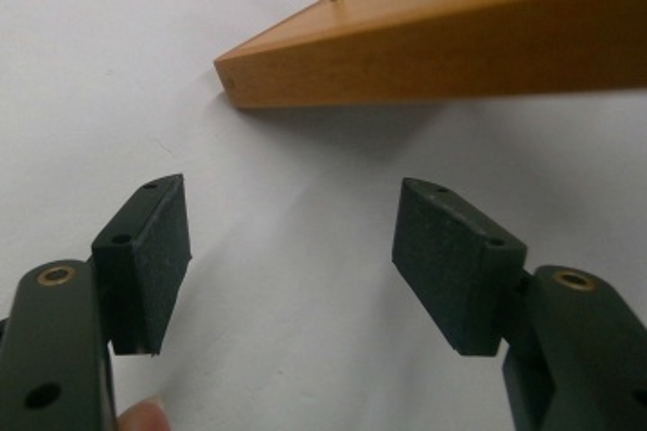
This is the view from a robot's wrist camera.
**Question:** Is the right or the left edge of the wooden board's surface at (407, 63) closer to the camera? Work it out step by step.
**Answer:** Normal (right, down, forward): x=-0.66, y=0.55, z=-0.51
Result: right

